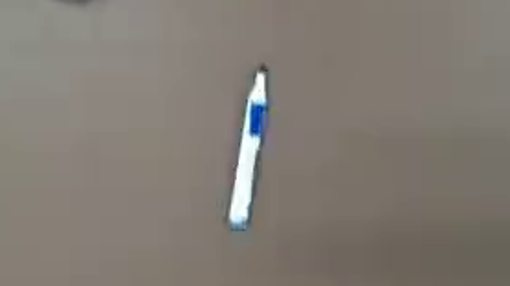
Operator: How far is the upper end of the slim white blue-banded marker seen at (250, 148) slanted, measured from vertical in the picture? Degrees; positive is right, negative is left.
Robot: 9
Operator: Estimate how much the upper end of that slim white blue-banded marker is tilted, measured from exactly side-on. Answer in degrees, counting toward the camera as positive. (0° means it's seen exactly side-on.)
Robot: 5
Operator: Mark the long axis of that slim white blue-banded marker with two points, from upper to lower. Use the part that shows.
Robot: (263, 66) and (236, 230)
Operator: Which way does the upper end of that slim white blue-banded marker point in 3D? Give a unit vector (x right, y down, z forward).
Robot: [0.16, -0.98, -0.08]
